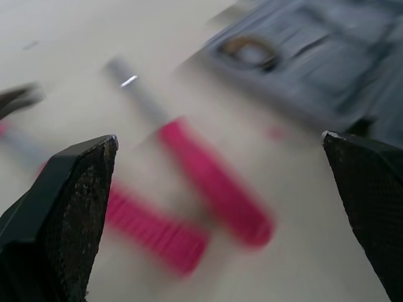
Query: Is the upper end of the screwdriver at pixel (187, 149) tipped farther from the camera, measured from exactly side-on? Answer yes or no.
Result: Yes
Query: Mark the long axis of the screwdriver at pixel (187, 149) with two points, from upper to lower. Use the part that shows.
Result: (110, 60) and (268, 242)
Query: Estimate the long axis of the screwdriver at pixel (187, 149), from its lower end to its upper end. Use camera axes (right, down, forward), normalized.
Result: [-0.56, -0.61, 0.57]
